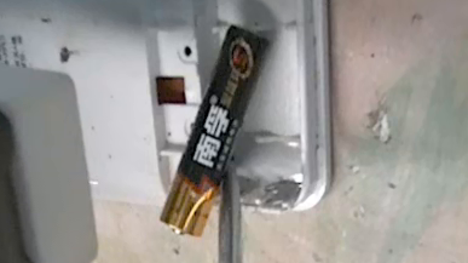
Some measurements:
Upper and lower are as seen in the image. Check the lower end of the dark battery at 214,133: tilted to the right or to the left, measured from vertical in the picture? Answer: to the left
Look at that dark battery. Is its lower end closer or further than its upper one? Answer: further
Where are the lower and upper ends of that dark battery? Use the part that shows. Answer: 180,232 and 249,31
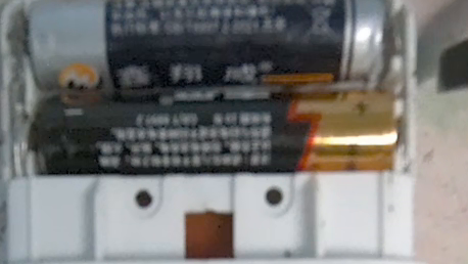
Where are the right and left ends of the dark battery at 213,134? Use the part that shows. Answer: 398,130 and 28,139
